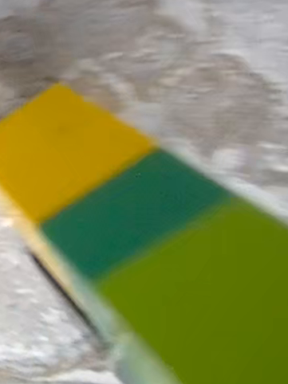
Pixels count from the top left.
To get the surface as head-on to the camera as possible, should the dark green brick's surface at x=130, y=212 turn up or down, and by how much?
Turn it down by 41 deg

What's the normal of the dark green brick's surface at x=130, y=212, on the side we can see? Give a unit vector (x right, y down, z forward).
(-0.24, -0.65, -0.72)

